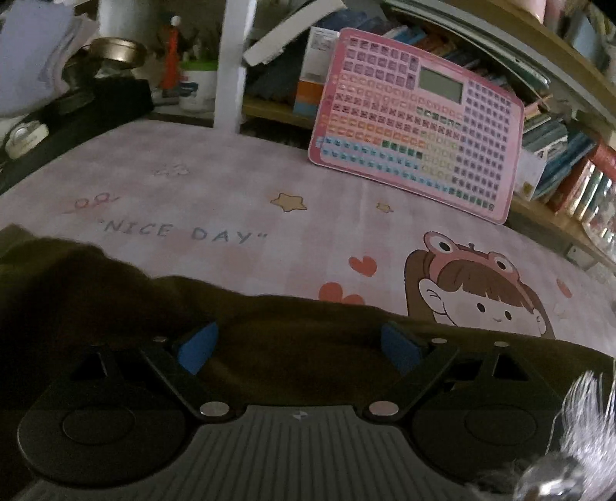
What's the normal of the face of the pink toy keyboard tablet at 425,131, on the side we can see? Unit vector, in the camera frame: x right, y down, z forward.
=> (-0.04, 0.21, -0.98)
